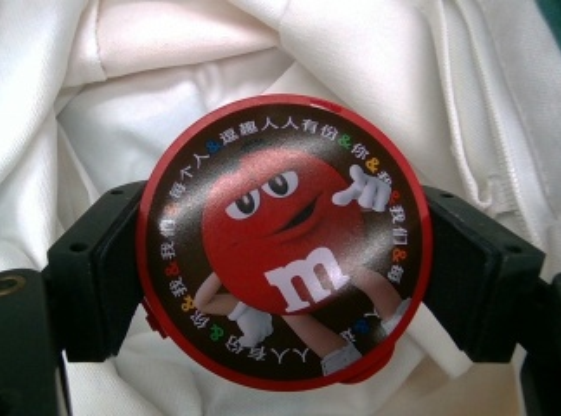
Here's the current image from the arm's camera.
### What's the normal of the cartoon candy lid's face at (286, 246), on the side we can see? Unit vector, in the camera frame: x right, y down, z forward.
(0.07, -0.08, -0.99)

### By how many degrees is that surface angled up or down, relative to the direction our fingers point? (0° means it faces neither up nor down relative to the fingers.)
up by 23 degrees

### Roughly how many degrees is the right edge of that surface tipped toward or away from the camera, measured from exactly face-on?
away by 5 degrees

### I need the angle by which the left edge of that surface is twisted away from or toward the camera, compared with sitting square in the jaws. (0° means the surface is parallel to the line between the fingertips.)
0 degrees

